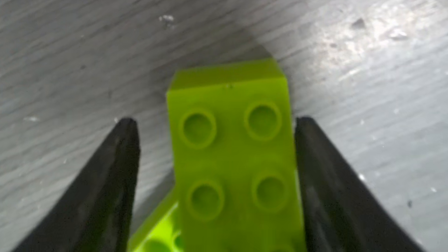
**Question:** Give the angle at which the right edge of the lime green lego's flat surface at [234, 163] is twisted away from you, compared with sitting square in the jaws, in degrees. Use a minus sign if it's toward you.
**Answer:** -4

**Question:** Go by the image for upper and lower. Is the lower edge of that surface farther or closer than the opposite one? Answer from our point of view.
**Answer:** Farther.

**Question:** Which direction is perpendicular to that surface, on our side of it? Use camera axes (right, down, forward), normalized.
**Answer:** x=-0.02, y=0.35, z=-0.94

